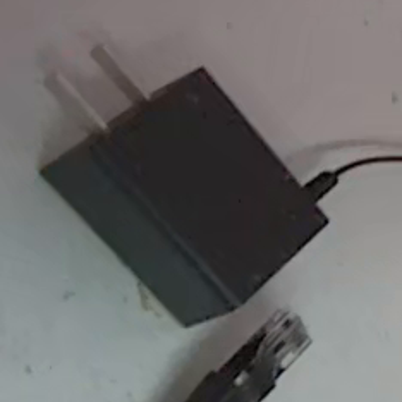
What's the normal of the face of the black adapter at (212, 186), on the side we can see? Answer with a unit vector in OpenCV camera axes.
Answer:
x=0.46, y=-0.22, z=-0.86
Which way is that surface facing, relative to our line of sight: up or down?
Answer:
up
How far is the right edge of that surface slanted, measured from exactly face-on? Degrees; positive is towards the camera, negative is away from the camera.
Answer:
-29
